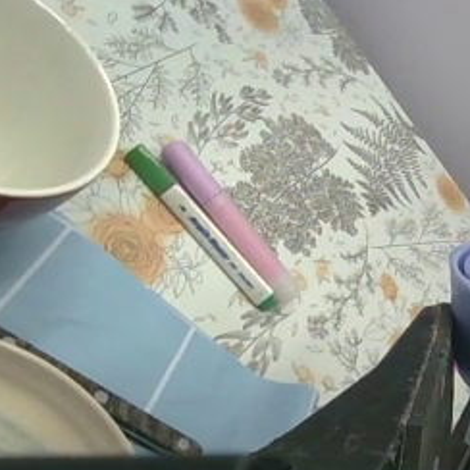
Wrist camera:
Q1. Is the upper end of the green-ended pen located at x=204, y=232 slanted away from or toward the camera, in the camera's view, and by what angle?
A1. Toward the camera by 1°.

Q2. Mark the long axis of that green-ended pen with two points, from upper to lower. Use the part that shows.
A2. x=131, y=149 and x=273, y=309

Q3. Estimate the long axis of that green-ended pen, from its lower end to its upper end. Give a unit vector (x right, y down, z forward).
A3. (-0.64, -0.76, -0.04)

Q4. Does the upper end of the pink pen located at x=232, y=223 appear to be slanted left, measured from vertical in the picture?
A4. Yes.

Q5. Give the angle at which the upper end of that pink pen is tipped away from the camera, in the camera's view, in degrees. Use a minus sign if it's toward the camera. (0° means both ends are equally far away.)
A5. -4

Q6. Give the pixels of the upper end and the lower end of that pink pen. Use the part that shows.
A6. x=167, y=144 and x=295, y=298

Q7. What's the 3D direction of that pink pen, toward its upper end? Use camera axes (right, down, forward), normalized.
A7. (-0.62, -0.78, -0.09)

